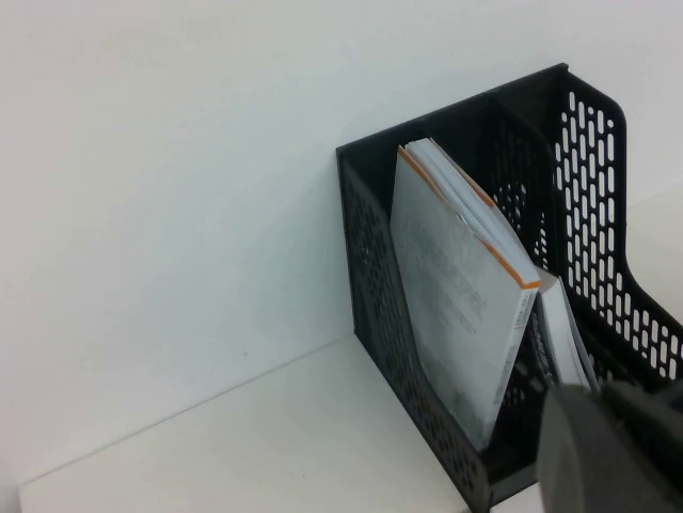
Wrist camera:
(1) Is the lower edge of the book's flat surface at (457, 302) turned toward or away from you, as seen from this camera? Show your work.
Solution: Normal (right, down, forward): x=-0.90, y=0.31, z=-0.31
Result: Away from me
